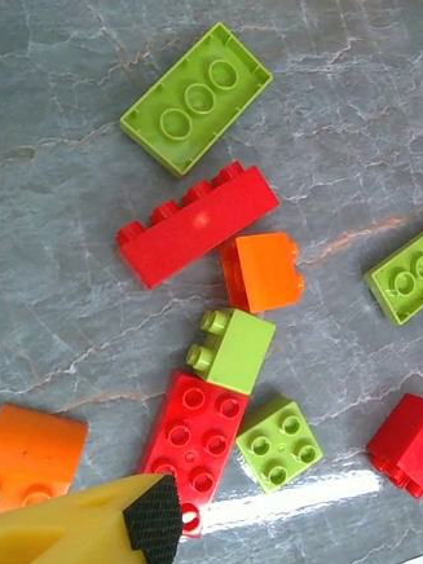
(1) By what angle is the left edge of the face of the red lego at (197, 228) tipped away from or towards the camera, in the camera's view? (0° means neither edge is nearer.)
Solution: towards by 10 deg
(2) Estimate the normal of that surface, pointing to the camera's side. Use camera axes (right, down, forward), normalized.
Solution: [0.20, -0.05, -0.98]
